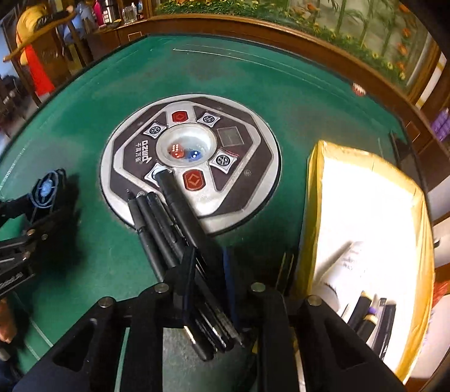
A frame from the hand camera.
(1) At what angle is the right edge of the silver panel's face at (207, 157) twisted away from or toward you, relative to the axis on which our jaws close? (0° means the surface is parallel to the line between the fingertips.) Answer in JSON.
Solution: {"direction": "none", "degrees": 0}
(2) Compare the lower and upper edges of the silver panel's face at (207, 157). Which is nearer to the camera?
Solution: Lower.
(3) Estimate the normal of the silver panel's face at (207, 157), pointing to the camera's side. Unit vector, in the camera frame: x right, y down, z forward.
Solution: [0.08, -0.44, -0.89]
